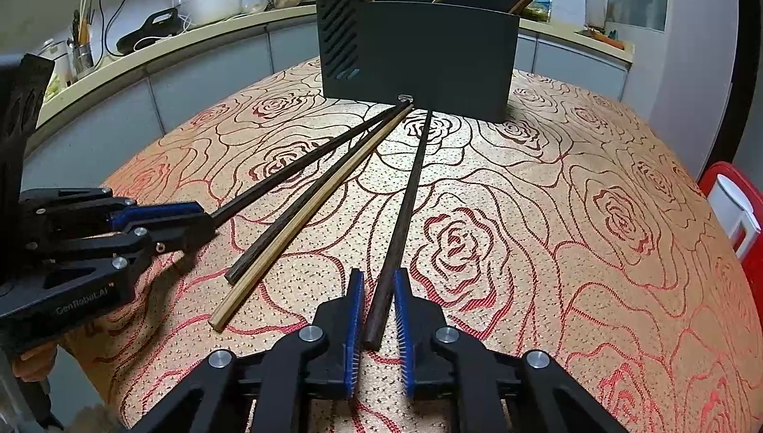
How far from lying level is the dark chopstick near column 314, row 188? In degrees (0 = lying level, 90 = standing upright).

1 degree

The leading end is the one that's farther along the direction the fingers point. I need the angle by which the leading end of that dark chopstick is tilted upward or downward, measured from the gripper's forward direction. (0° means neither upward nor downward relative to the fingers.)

up by 25 degrees

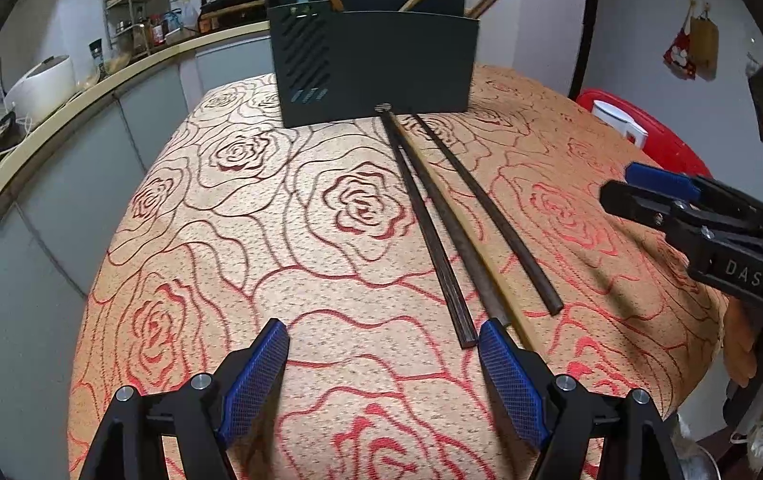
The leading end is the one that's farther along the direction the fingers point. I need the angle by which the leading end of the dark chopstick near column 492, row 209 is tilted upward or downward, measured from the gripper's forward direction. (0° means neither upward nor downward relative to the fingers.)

up by 31 degrees

